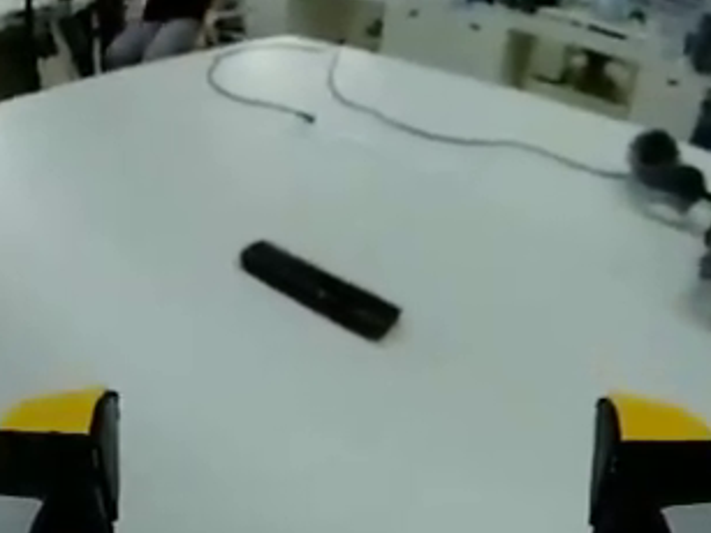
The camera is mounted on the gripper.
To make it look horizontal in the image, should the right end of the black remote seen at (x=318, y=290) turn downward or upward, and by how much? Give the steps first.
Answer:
Ends: right (x=393, y=328); left (x=244, y=249)
Result: turn it 28° up
